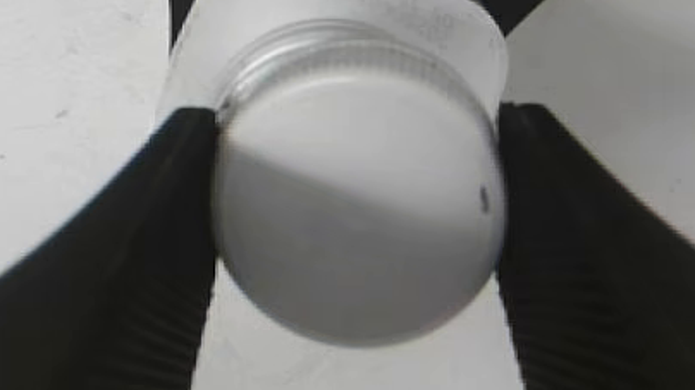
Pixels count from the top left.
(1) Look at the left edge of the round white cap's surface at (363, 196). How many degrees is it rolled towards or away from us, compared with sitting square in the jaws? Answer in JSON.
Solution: {"direction": "away", "degrees": 3}
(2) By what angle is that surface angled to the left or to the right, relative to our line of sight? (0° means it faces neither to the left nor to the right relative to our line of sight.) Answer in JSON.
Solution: {"direction": "left", "degrees": 1}
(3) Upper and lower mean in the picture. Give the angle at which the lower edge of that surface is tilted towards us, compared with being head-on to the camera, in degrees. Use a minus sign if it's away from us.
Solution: -22
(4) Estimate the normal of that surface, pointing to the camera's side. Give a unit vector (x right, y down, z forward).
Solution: (-0.04, 0.38, -0.93)
